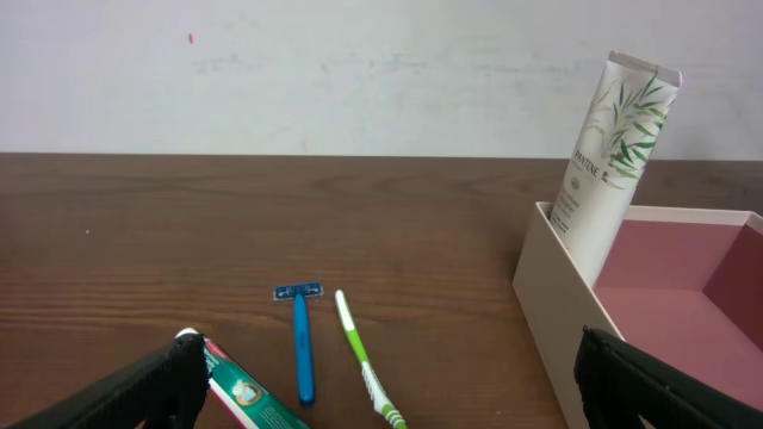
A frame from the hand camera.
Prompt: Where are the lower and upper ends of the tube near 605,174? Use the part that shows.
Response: 571,281 and 642,54

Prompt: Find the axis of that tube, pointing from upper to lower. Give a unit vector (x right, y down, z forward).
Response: [-0.02, 0.88, 0.47]

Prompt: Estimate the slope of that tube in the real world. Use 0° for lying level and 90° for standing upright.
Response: 86°

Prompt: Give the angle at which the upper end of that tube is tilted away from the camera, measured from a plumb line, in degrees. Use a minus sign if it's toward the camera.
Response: 3

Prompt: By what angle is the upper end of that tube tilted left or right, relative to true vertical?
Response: left by 3°

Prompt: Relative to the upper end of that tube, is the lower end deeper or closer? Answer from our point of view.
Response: deeper

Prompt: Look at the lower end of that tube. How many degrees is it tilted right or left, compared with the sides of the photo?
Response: left by 17°

